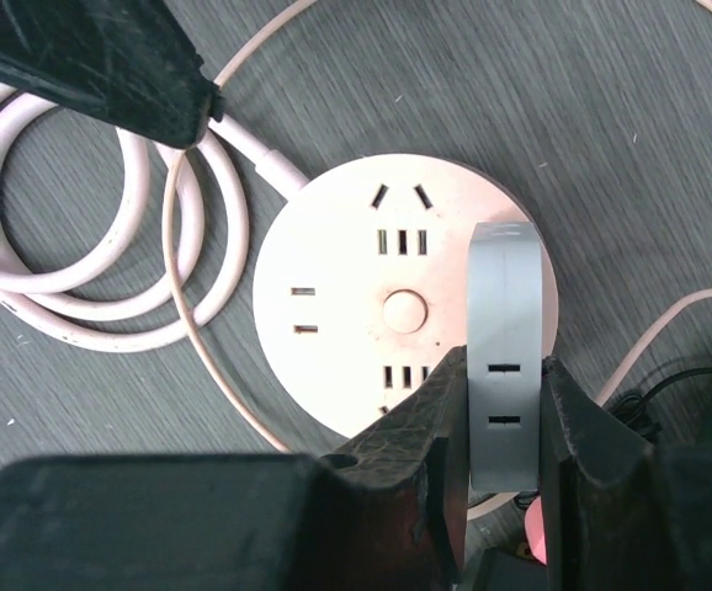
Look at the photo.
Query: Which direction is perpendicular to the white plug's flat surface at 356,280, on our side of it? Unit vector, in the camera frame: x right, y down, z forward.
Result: [-0.27, 0.17, -0.95]
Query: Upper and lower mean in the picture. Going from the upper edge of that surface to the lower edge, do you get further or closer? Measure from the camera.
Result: Further
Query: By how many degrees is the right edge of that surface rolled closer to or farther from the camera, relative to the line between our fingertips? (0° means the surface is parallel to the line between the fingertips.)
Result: 0°
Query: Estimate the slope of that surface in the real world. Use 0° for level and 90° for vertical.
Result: 3°
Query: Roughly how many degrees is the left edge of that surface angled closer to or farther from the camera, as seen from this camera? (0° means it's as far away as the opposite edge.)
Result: 16° farther
